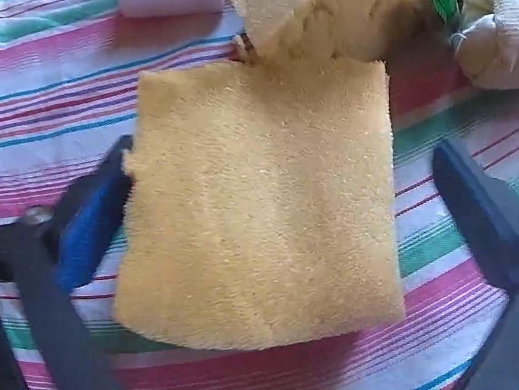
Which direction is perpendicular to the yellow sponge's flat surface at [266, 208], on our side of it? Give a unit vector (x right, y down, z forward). [-0.04, -0.25, -0.97]
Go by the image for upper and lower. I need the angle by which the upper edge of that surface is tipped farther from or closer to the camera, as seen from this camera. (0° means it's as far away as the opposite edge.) 13 deg farther
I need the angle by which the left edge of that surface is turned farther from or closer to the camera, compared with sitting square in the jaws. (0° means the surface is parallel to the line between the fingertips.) 2 deg closer
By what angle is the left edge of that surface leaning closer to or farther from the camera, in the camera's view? 1 deg farther
